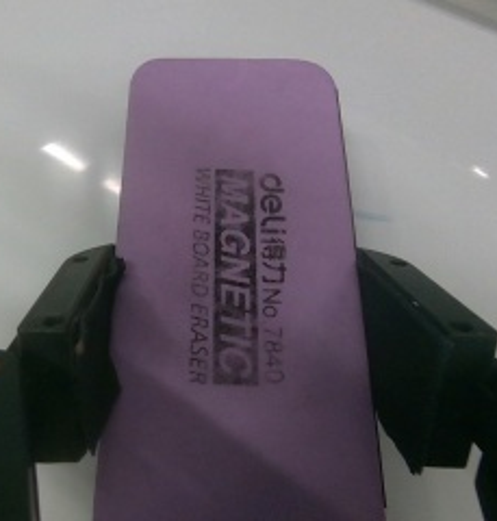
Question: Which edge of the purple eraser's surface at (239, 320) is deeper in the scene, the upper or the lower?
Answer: The upper edge

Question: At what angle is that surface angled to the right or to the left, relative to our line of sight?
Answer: 4 degrees to the right

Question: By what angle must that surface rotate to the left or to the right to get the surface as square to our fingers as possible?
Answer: Turn it 3 degrees to the right

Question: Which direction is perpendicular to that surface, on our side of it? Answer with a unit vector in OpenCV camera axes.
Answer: (0.08, -0.31, -0.95)

